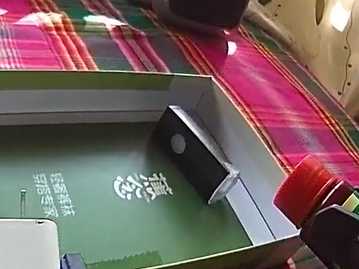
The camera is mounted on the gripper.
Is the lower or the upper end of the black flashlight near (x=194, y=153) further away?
Upper
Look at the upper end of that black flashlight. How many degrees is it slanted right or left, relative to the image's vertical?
37 deg left
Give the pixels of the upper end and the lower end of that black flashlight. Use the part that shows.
(x=161, y=111) and (x=225, y=196)
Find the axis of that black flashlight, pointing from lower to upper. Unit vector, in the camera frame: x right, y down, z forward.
(-0.58, -0.71, 0.41)
